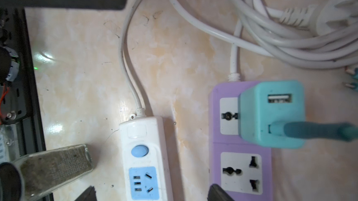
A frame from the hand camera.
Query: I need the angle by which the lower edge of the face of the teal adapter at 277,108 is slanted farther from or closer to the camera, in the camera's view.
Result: Closer by 6°
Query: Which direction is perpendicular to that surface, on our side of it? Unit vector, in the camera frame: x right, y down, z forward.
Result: x=-0.17, y=-0.15, z=-0.97
